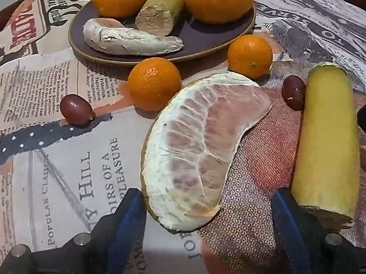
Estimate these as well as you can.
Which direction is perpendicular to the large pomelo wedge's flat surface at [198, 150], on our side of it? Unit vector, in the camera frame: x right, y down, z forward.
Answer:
x=0.26, y=-0.41, z=-0.87
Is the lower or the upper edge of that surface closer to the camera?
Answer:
the lower edge
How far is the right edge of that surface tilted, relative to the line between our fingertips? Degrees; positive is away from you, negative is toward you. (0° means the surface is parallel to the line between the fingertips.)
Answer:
20
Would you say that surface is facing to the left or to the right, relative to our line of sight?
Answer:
to the right
